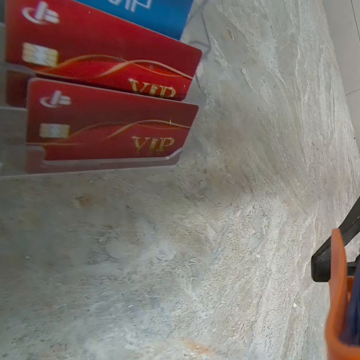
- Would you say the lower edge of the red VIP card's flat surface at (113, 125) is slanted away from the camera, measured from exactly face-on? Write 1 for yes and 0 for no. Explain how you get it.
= Normal (right, down, forward): x=0.52, y=0.69, z=-0.51
Result: 1
